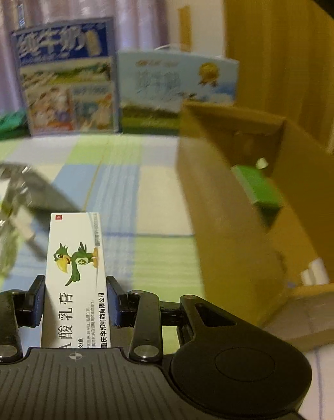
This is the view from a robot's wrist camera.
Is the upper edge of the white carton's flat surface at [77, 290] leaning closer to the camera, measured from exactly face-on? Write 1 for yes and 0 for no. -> 0
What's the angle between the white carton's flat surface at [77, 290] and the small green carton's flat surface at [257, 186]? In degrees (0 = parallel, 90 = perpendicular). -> 8°.
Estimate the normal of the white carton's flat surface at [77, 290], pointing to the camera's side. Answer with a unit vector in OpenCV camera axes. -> (0.24, -0.69, -0.69)
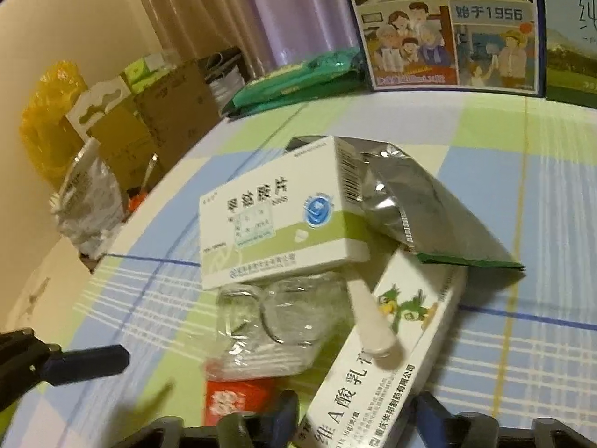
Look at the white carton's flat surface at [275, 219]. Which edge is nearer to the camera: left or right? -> Right.
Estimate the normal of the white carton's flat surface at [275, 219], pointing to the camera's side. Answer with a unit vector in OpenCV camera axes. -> (-0.61, -0.16, -0.78)
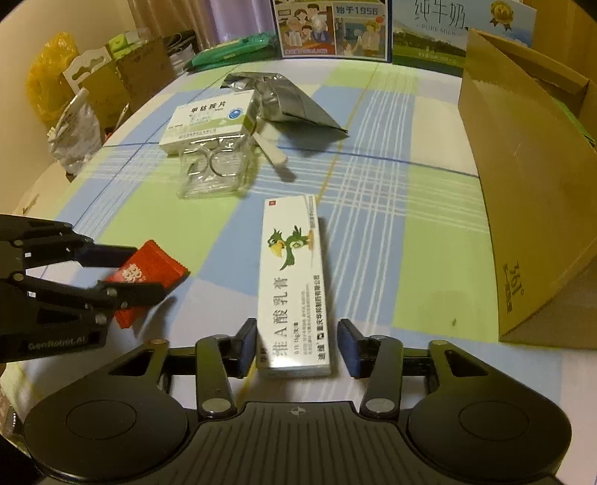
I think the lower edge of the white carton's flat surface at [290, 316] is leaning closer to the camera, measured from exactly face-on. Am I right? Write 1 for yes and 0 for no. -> 1
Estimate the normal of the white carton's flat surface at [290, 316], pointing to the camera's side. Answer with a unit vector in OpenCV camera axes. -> (-0.11, -0.59, -0.80)
